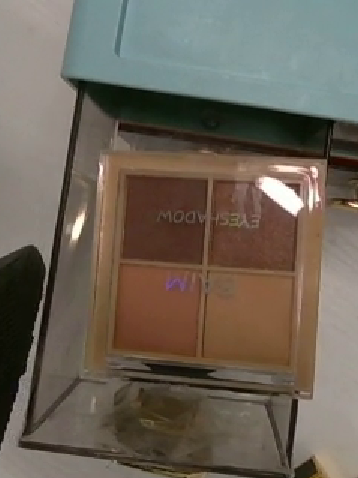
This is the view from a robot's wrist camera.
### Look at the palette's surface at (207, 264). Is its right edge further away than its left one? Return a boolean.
false

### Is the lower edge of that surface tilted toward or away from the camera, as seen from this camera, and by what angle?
away by 5°

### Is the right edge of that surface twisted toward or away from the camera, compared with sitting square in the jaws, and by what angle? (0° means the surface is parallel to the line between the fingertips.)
toward by 7°

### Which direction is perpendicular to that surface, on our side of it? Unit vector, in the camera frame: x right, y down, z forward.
x=-0.22, y=0.04, z=-0.97

